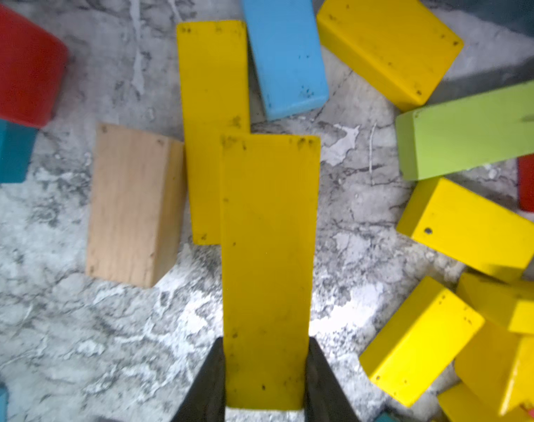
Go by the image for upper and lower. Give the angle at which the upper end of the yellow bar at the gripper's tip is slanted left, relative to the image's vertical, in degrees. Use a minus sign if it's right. -2
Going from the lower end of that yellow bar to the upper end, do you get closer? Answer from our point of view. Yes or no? yes
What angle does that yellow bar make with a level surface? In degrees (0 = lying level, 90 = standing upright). 1°
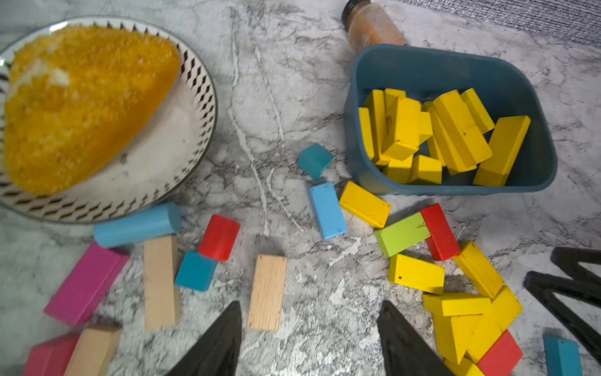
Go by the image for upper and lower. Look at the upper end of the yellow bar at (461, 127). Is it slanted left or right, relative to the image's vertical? left
